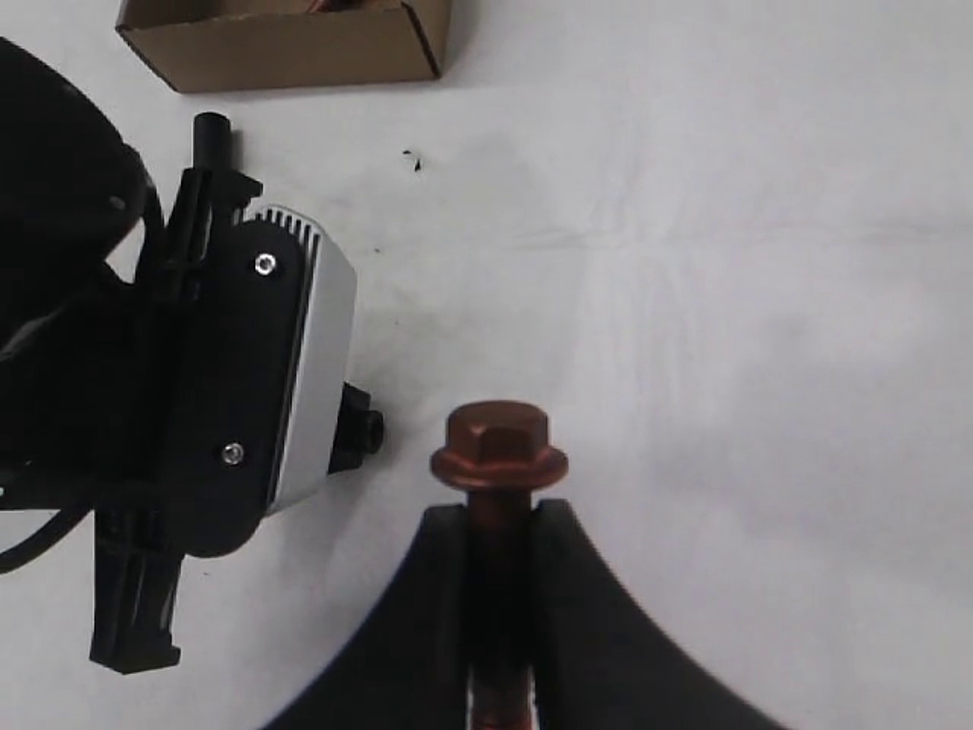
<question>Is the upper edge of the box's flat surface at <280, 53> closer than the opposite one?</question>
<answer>yes</answer>
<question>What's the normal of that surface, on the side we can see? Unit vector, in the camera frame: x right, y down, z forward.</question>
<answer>[-0.07, 0.96, -0.25]</answer>
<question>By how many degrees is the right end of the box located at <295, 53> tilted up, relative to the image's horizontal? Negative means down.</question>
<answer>1</answer>
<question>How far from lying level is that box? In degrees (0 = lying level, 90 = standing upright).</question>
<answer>5°</answer>
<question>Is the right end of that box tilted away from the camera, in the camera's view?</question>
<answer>no</answer>
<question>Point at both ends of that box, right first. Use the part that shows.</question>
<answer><453, 52> and <121, 55></answer>
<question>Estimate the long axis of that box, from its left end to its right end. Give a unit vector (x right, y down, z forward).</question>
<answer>[0.99, 0.04, -0.13]</answer>
